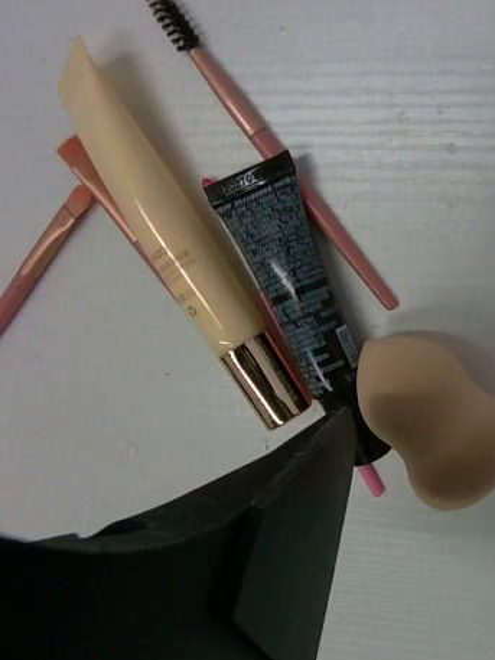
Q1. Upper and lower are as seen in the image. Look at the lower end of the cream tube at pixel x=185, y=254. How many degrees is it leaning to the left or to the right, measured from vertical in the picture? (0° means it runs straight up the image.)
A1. To the right by 32 degrees.

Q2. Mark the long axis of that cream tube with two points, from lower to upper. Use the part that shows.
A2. x=289, y=419 and x=55, y=46

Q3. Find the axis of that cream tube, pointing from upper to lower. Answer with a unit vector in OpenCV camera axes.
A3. x=0.51, y=0.86, z=-0.06

